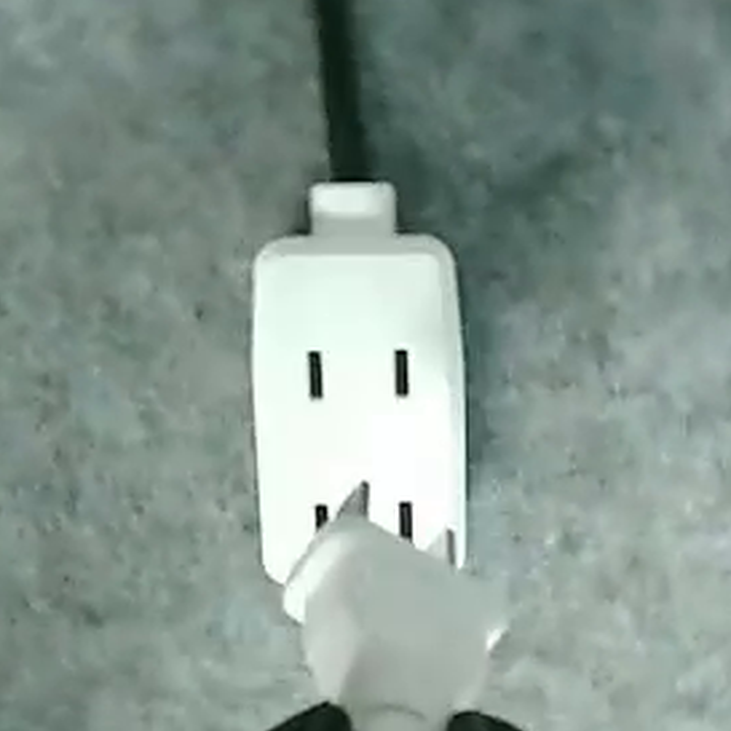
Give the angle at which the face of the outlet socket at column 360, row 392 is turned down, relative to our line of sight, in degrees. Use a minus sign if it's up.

9

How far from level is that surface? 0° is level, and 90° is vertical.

4 deg

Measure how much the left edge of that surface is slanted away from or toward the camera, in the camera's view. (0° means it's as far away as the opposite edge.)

Away by 1 deg

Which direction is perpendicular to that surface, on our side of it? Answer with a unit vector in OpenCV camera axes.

(-0.02, 0.13, -0.99)

